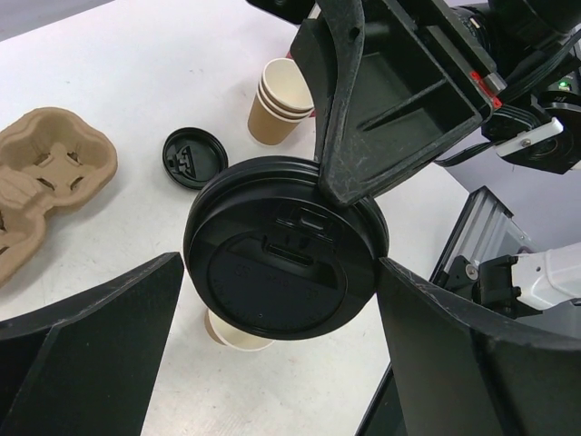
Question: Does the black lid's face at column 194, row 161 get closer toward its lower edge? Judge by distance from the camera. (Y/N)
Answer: Y

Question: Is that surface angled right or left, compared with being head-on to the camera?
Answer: right

